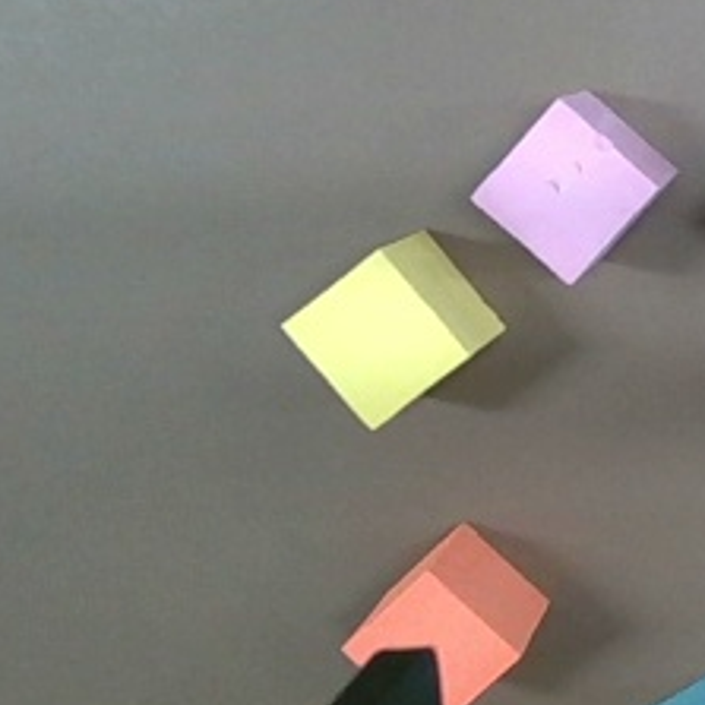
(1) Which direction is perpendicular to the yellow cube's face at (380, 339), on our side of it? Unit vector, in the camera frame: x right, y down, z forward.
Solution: (-0.36, 0.22, -0.91)
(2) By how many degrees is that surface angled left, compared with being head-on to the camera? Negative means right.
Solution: 21
